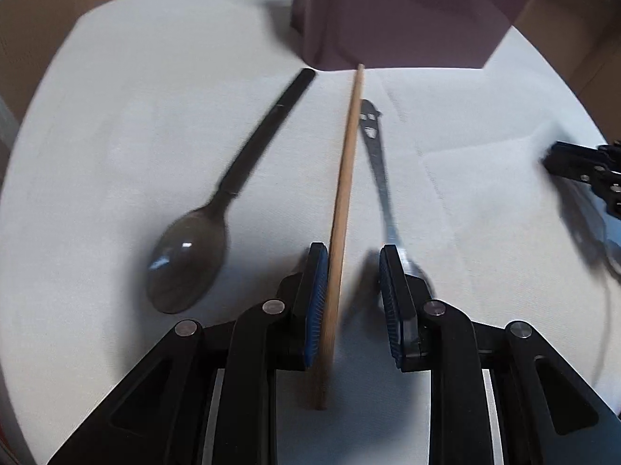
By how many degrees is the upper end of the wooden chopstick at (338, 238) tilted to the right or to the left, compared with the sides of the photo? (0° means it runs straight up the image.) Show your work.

Ends: upper (358, 64); lower (320, 409)
Result: 6° right

